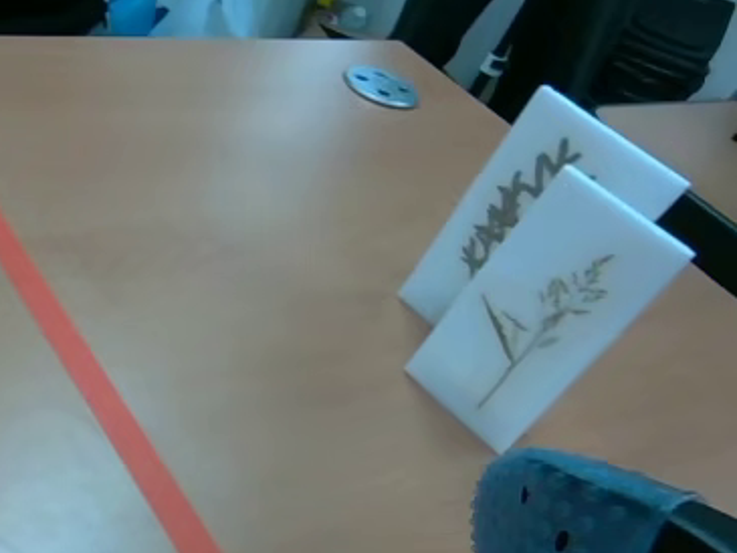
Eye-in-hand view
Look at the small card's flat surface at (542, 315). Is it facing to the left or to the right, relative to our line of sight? To the left
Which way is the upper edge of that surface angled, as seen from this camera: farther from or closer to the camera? Closer to the camera
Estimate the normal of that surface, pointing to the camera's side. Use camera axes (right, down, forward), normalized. (-0.54, 0.19, -0.82)
